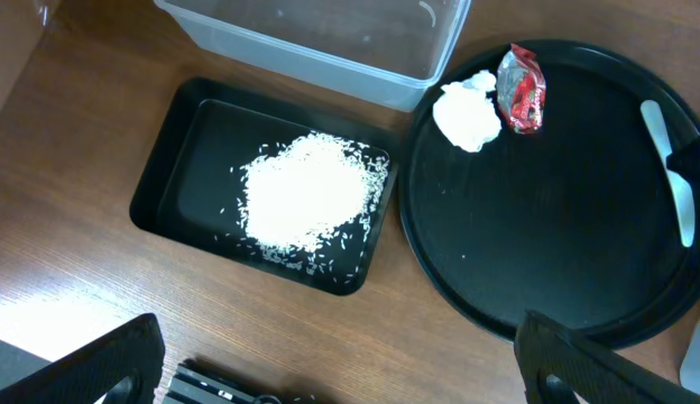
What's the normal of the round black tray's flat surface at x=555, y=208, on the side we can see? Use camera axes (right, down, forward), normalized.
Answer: x=0.00, y=-0.16, z=-0.99
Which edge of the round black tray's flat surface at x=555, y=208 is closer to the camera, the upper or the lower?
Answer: Lower
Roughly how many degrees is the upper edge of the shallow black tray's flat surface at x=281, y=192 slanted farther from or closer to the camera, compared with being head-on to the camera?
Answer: Farther by 11°
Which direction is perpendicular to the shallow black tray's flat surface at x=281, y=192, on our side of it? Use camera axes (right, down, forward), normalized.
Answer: x=0.00, y=-0.16, z=-0.99
